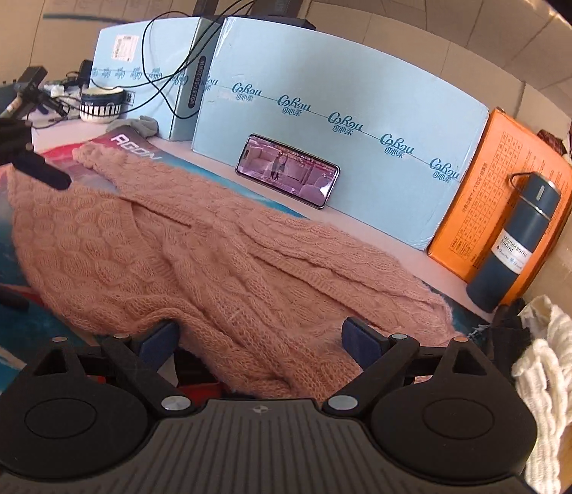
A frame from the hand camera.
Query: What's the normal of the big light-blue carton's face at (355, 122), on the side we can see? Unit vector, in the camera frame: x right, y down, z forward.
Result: x=-0.28, y=0.39, z=-0.88
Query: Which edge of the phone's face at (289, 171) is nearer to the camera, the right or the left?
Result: the right edge
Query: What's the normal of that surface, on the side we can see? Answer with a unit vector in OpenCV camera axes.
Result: x=-0.20, y=0.11, z=-0.97
